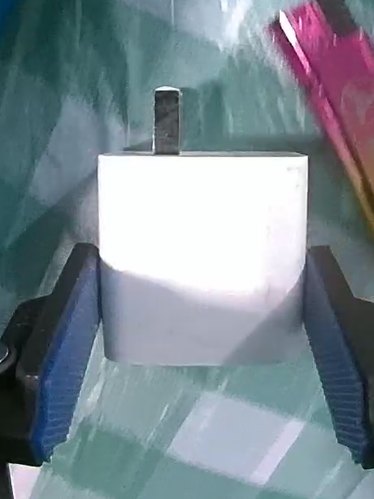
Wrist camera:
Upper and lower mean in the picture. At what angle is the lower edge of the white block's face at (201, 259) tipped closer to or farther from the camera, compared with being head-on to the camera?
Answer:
16 deg farther.
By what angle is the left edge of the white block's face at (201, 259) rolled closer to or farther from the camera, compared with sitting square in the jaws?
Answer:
2 deg closer.
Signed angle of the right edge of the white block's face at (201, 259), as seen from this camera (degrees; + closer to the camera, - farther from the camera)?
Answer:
-2
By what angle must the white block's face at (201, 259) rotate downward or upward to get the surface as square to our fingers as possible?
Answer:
Turn it 13 deg down.
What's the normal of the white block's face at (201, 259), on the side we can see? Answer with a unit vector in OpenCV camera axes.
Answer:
(0.01, 0.26, -0.97)
